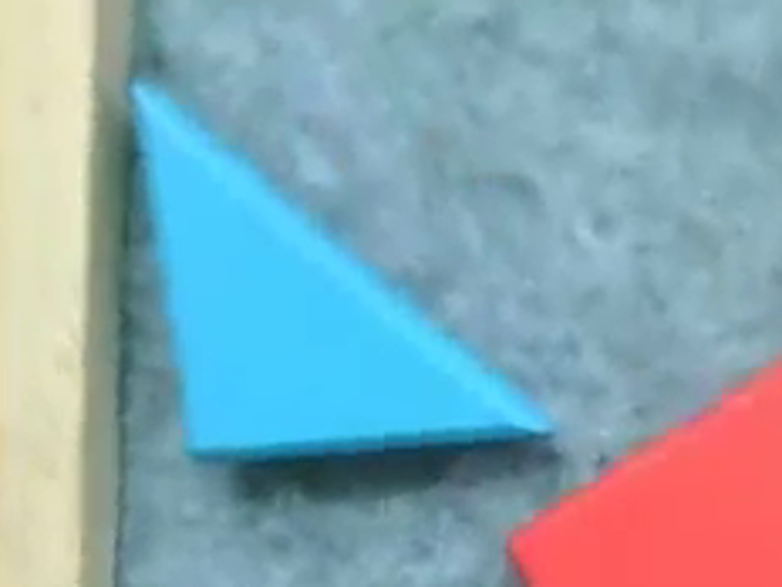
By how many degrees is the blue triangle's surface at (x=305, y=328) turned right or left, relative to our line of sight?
16° left.

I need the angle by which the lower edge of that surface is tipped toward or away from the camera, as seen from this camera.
2° toward the camera.

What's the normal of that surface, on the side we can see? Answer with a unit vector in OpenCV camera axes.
(-0.23, -0.06, -0.97)

